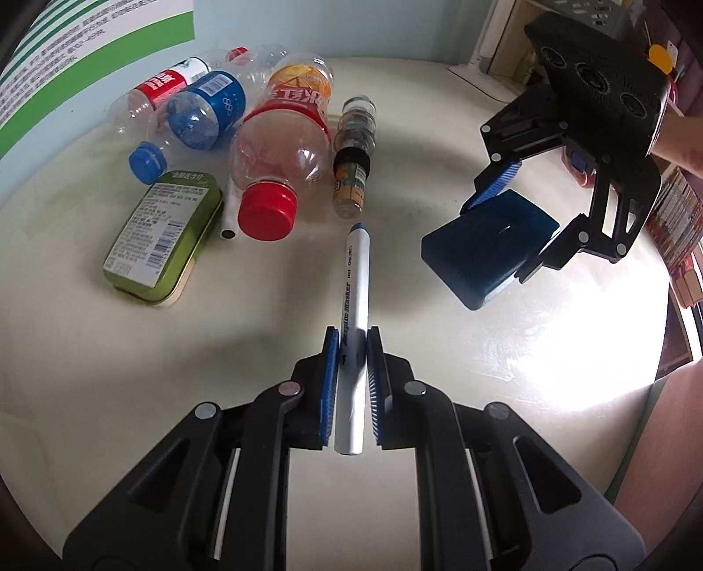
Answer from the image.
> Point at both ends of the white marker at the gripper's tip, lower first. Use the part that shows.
<348, 454> and <360, 222>
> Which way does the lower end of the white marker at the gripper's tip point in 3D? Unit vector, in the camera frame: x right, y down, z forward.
x=-0.05, y=0.89, z=-0.46
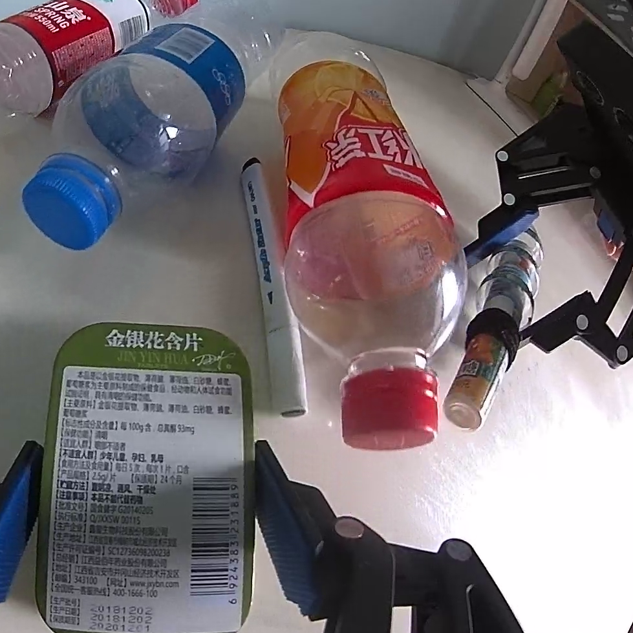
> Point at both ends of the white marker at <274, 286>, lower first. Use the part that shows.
<292, 416> and <246, 159>
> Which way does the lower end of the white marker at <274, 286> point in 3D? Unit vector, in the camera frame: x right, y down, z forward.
x=0.17, y=0.88, z=-0.44
